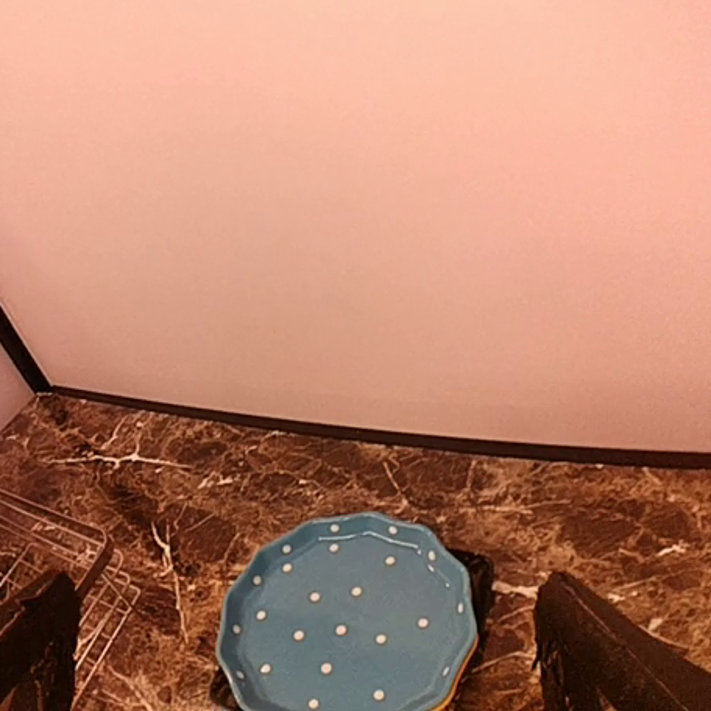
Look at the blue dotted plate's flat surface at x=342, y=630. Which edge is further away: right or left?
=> Left.
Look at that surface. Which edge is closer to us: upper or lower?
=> Lower.
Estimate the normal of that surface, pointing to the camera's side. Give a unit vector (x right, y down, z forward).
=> x=-0.21, y=-0.77, z=-0.61
